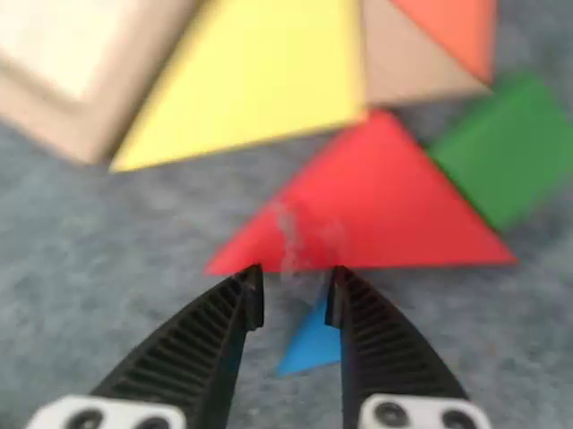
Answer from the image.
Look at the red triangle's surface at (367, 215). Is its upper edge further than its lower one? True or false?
False.
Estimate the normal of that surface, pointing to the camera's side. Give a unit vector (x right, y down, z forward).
(-0.02, 0.33, -0.95)
